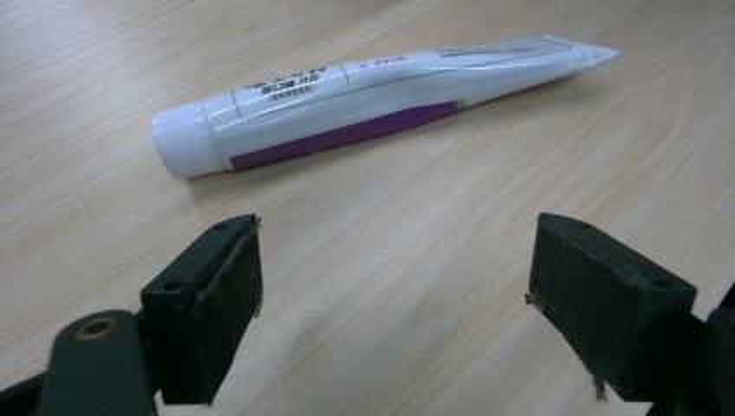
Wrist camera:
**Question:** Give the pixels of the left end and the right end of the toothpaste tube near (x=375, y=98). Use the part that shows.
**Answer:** (x=158, y=152) and (x=615, y=40)

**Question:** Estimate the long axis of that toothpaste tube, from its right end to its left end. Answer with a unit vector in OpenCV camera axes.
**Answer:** (-0.94, 0.28, -0.18)

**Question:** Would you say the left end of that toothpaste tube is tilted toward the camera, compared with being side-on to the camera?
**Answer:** yes

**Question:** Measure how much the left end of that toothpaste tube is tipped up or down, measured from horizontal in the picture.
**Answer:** down by 14°

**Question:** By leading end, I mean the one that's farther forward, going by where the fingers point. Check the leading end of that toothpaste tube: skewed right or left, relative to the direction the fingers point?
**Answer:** right

